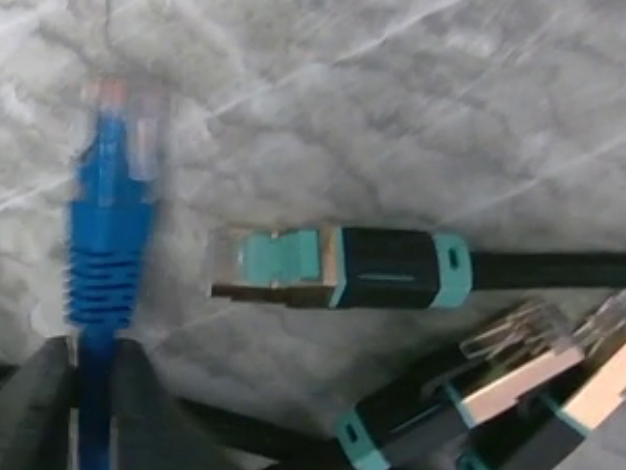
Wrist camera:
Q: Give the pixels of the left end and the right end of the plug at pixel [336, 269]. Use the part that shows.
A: [209, 265] and [472, 273]
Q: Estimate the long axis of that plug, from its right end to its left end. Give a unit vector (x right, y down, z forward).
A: (-1.00, -0.03, -0.07)
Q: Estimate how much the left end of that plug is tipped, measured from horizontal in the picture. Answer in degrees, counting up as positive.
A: 2
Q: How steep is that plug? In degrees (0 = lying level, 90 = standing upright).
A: 4 degrees
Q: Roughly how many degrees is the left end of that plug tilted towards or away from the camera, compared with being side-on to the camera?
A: 6 degrees towards the camera
